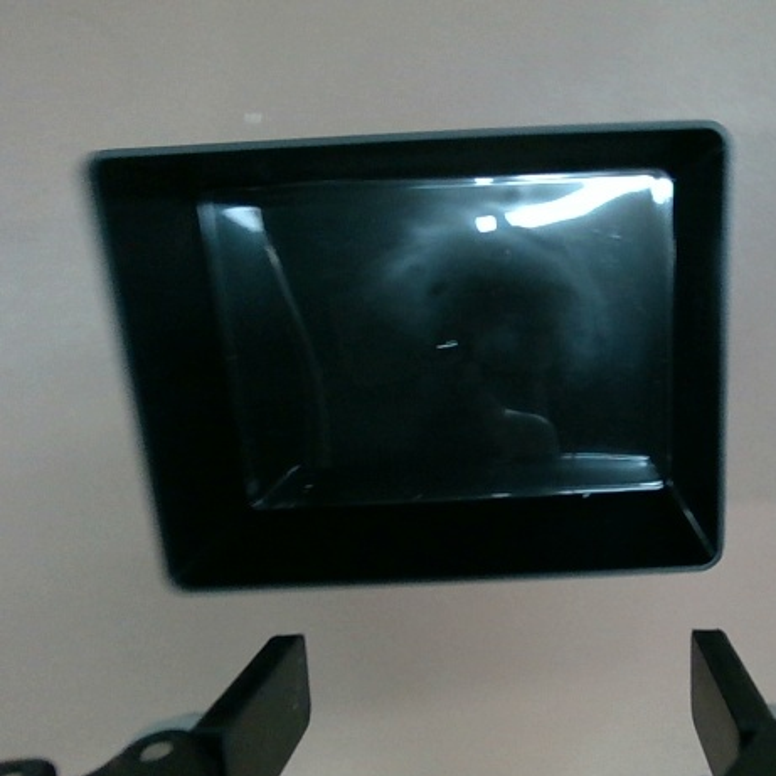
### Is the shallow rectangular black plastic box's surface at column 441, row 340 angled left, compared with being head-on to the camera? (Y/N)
Y

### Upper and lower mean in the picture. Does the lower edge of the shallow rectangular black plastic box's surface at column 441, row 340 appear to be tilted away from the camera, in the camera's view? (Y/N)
Y

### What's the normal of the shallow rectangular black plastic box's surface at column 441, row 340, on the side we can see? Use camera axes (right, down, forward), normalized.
(-0.22, 0.23, -0.95)

